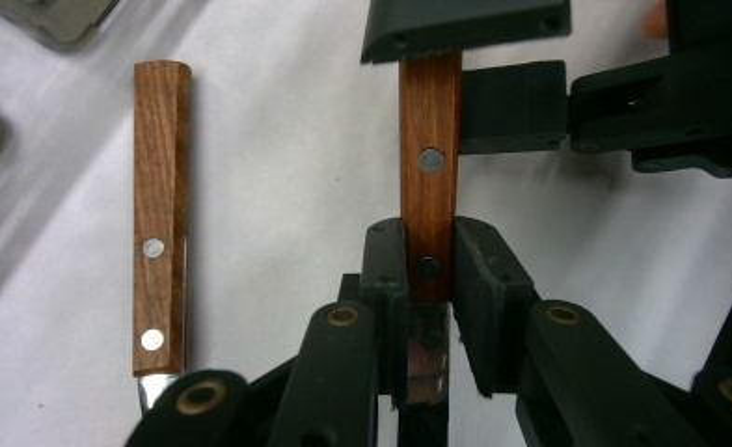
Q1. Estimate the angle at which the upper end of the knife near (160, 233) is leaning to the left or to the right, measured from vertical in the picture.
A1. 2° to the right

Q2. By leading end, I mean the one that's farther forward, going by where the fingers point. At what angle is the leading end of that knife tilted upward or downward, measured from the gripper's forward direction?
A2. 65° upward

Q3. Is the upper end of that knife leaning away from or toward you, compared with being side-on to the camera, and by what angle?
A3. 7° away from me

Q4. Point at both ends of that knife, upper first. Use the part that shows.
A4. (166, 60) and (156, 410)

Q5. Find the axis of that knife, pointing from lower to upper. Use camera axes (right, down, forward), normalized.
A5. x=-0.03, y=-0.99, z=0.13

